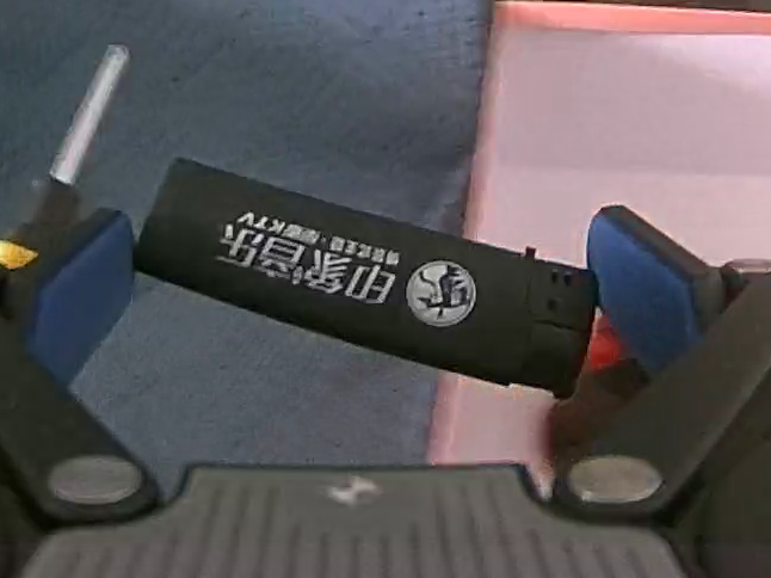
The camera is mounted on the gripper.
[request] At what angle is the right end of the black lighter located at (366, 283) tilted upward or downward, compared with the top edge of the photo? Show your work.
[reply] Ends: right (588, 345); left (147, 209)
Result: Down by 17 deg.
